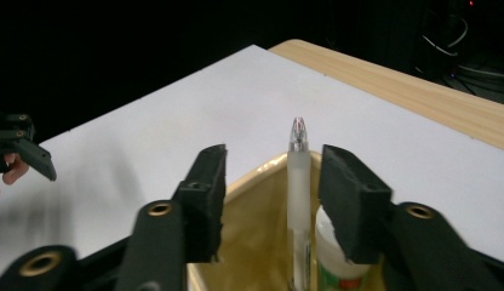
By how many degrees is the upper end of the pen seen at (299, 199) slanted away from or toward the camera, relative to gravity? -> 37 degrees away from the camera
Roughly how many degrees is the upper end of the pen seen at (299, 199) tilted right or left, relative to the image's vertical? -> 1 degree left
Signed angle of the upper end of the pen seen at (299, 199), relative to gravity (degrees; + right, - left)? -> 9
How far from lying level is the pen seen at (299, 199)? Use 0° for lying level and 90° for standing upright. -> 53 degrees
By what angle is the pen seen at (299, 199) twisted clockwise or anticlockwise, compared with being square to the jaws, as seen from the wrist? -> 3 degrees anticlockwise
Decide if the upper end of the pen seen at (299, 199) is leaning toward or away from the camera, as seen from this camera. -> toward the camera
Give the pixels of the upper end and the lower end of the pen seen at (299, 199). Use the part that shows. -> (297, 118) and (301, 290)
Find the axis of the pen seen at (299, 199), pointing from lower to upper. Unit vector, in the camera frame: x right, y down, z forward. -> [-0.04, -0.99, -0.09]
